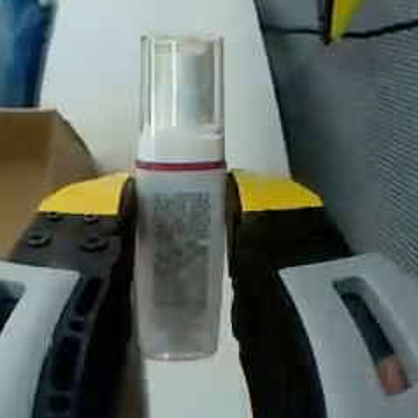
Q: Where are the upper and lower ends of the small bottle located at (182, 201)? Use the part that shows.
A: (187, 37) and (174, 359)
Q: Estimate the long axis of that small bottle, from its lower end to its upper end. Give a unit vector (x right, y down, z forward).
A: x=0.03, y=-0.98, z=-0.21
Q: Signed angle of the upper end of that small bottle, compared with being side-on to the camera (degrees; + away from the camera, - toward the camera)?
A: -13
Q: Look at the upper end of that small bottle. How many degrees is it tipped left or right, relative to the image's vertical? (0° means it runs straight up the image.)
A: Right by 2 degrees.
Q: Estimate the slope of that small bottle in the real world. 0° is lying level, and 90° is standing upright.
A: 23 degrees.
